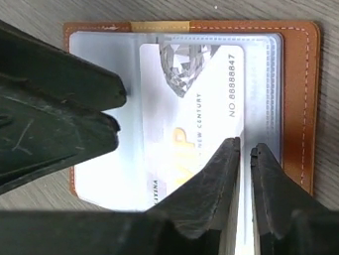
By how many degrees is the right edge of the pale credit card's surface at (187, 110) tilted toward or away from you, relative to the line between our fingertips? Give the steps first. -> Normal (right, down, forward): [-0.70, 0.17, -0.69]
Line between the fingertips: [0.98, 0.01, -0.20]
Result: 33 degrees toward
